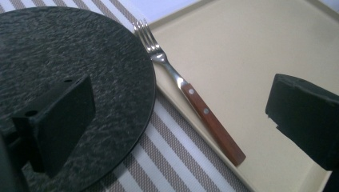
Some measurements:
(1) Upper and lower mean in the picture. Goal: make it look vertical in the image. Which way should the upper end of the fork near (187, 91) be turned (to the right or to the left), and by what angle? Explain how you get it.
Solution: Ends: upper (133, 23); lower (243, 162)
Result: turn it right by 38 degrees
